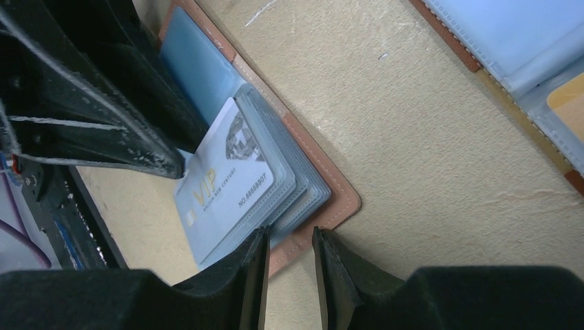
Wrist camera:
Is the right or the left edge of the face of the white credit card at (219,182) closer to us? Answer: the right edge
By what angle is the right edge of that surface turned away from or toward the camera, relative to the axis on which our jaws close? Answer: 39 degrees toward the camera
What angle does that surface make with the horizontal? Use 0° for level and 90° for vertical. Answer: 10 degrees
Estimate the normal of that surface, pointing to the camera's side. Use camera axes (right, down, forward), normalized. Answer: (-0.64, 0.03, -0.76)
